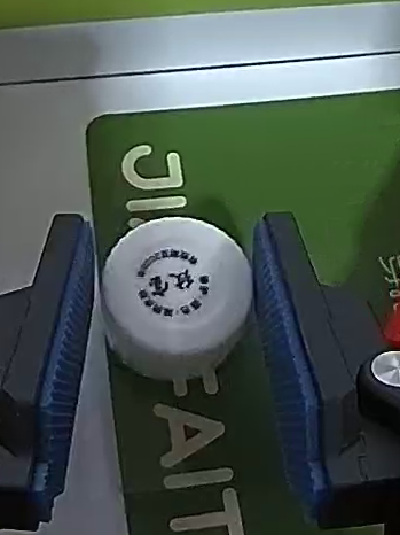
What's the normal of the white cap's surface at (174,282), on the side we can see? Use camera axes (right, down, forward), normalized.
x=0.11, y=-0.34, z=-0.94
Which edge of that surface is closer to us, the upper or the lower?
The lower edge.
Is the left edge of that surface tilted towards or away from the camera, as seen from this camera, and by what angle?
Towards the camera by 5°.
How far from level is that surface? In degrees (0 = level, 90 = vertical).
4°.
